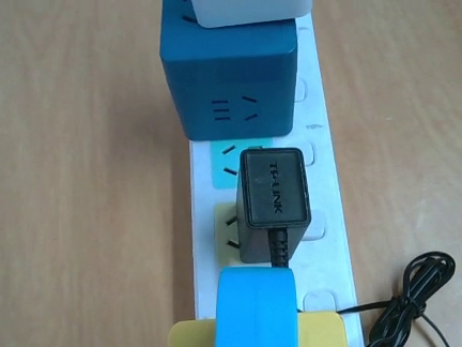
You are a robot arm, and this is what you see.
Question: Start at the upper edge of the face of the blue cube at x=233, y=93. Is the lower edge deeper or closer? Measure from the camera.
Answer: deeper

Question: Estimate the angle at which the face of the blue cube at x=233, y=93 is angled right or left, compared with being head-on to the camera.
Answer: right by 5°

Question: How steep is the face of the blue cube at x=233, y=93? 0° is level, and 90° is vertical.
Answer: 89°

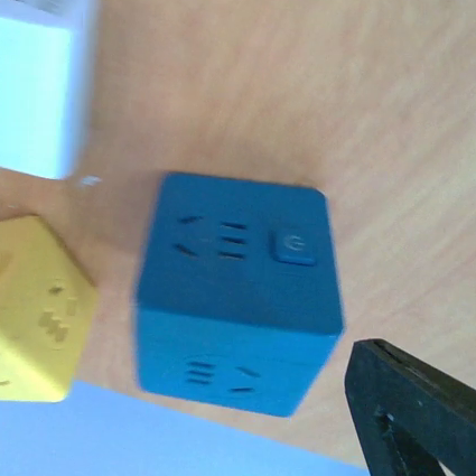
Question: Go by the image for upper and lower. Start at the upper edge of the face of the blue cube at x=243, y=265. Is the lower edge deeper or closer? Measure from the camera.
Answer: closer

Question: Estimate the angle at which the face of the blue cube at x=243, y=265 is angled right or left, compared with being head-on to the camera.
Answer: right by 12°

